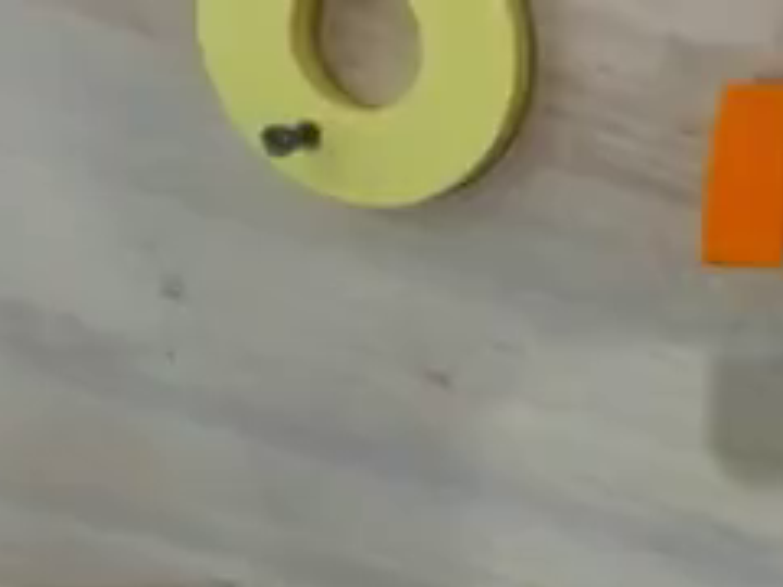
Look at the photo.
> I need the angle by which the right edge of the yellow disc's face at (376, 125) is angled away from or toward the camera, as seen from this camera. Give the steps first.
Normal (right, down, forward): [-0.37, 0.20, -0.91]
Result: 22 deg toward.
